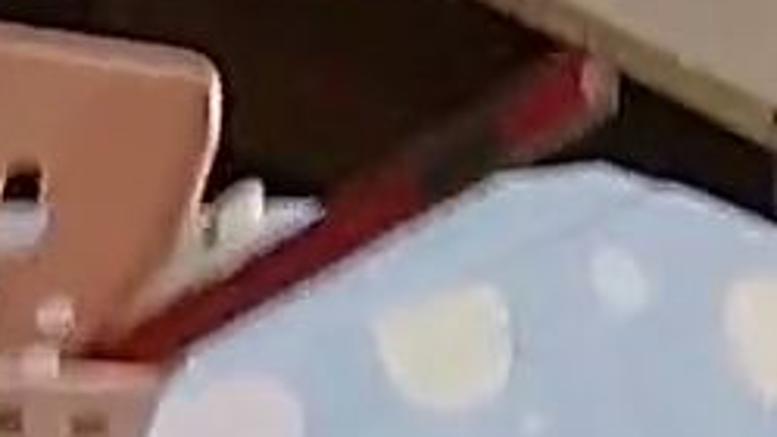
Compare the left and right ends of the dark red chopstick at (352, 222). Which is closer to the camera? Right.
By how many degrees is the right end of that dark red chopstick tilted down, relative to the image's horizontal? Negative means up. -30
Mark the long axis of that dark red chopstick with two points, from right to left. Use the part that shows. (611, 66) and (87, 370)
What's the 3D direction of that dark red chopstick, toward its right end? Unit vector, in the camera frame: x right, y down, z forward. [0.74, -0.41, -0.53]
